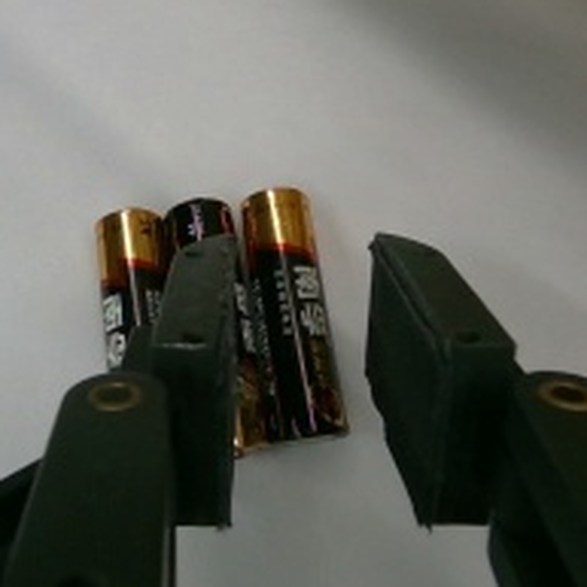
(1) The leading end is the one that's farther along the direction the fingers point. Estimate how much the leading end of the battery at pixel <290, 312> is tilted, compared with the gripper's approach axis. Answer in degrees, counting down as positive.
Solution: -53
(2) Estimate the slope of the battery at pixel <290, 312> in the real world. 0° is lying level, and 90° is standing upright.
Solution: 2°.
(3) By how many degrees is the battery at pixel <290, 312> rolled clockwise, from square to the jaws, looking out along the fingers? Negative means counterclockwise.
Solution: -9
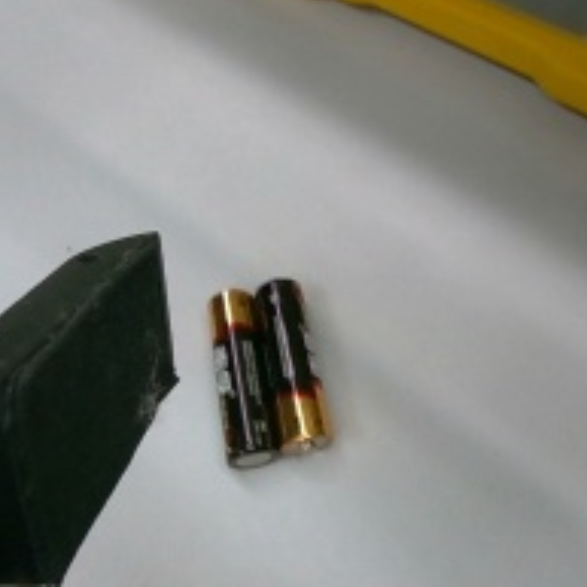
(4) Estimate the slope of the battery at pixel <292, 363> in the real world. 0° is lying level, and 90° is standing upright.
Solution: 3°.
